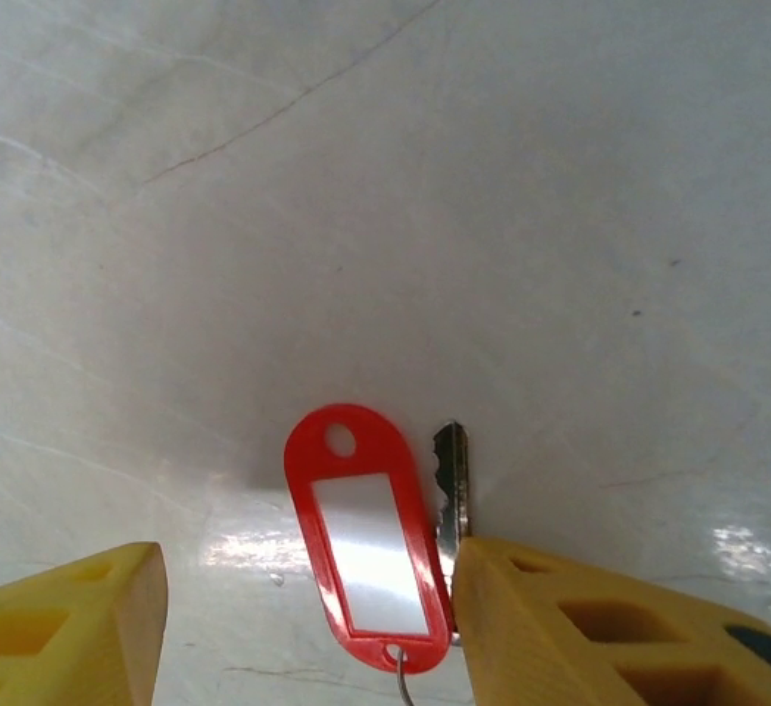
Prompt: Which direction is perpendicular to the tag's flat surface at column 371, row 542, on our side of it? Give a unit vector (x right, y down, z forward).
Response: (-0.23, 0.26, -0.94)

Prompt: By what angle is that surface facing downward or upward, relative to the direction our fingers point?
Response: up by 10°

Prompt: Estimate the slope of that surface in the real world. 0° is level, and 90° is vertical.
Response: 2°

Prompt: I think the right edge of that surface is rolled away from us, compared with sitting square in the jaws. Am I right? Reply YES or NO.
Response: NO

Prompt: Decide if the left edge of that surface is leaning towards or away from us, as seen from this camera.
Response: away

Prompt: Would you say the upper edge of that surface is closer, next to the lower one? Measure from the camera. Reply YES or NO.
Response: YES

